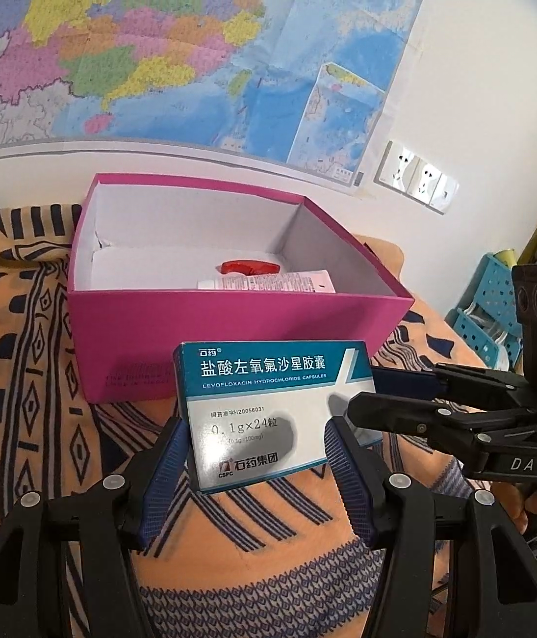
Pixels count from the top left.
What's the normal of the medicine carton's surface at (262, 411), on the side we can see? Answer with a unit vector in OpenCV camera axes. (0.48, -0.36, -0.80)
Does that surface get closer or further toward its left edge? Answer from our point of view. Closer.
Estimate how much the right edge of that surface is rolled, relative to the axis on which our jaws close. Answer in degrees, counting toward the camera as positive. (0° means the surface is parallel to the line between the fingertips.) -26
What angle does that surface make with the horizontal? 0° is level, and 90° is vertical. 29°.
